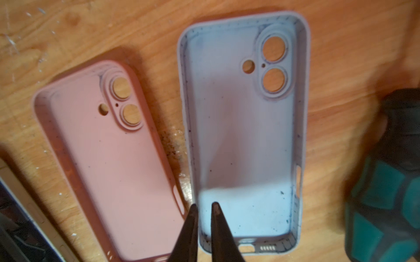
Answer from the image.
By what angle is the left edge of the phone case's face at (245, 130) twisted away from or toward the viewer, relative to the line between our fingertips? 3 deg away
